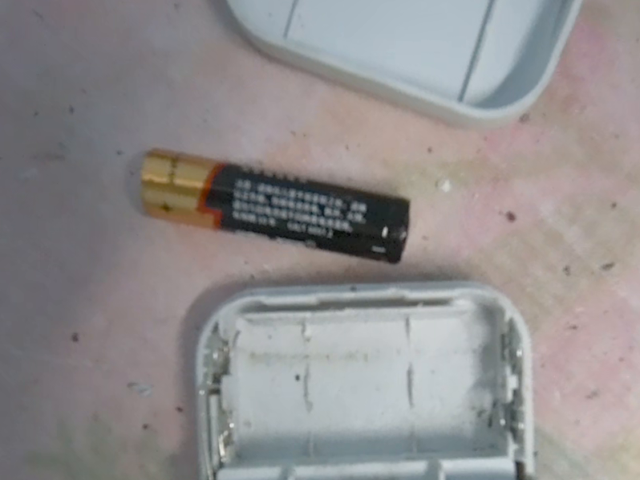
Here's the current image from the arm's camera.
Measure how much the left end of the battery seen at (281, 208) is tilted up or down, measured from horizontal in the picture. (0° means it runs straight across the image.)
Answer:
Up by 13 deg
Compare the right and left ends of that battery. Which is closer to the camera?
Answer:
The right end
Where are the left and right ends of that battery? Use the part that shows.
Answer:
(141, 176) and (407, 236)
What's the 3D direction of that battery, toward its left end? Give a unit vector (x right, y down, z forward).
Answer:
[-0.98, -0.18, 0.12]
